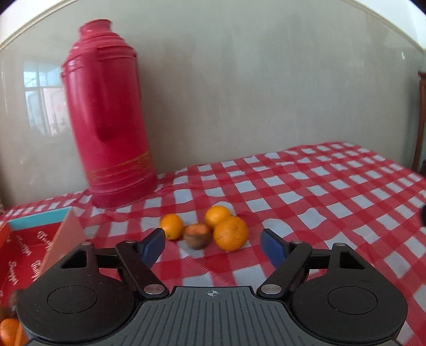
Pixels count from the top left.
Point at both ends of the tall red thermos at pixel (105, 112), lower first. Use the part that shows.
(130, 203) and (94, 20)

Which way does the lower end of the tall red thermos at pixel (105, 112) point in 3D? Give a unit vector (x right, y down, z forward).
(0.10, 0.90, 0.42)

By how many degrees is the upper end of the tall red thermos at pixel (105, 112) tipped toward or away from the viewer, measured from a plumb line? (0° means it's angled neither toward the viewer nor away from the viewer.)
1° toward

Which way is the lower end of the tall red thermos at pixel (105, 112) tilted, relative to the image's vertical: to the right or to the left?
right

